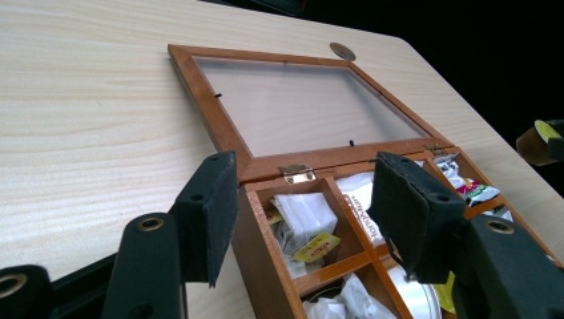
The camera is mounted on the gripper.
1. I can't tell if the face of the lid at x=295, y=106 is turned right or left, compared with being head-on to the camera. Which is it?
right
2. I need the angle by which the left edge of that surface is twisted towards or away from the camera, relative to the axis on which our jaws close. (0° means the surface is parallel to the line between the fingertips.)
towards by 22°
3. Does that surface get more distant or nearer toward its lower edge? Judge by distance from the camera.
nearer
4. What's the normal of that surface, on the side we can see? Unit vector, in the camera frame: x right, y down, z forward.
(0.38, -0.59, -0.71)
